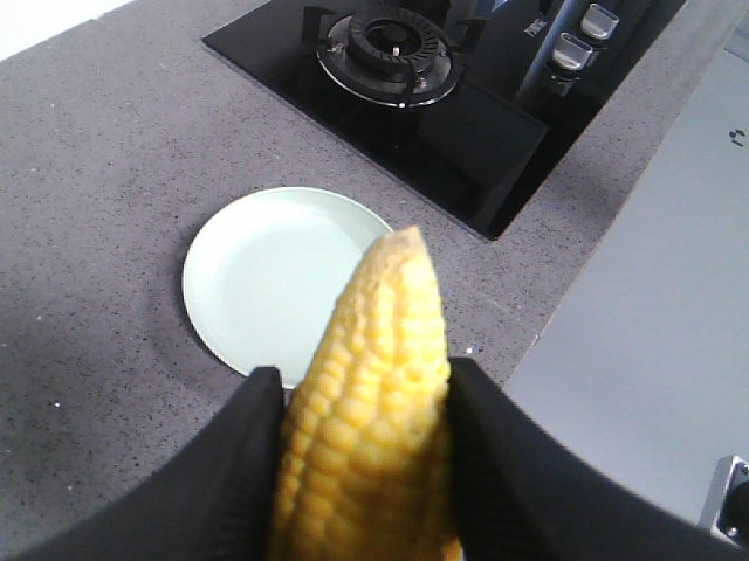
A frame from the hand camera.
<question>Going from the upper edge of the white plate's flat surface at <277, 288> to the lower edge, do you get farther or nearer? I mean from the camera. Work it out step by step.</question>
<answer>Normal (right, down, forward): x=0.23, y=-0.52, z=-0.82
Result: nearer</answer>
